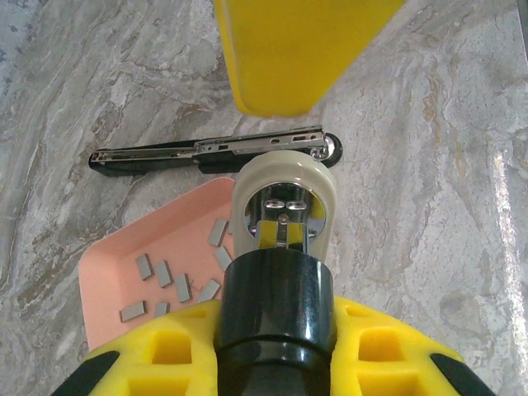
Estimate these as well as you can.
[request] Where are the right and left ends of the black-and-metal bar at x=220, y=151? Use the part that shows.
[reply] x=341, y=136 and x=89, y=167
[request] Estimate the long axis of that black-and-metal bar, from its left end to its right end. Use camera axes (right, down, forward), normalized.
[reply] x=0.95, y=-0.07, z=-0.32
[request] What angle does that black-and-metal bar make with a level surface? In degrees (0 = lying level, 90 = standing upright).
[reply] 2 degrees
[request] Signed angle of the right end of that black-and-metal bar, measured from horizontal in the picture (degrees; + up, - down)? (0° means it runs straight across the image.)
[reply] 7
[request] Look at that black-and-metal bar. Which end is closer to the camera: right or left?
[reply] The right end
